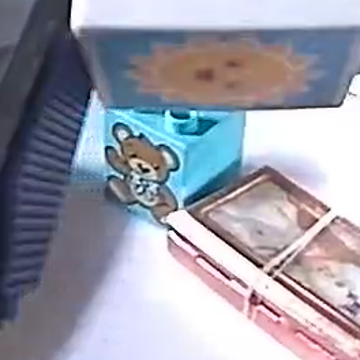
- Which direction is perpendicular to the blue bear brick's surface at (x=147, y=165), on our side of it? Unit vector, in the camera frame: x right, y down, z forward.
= [-0.61, 0.47, -0.63]
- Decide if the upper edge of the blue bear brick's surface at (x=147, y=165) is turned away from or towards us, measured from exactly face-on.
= towards us
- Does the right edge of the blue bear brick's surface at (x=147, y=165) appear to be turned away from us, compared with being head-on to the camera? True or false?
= false
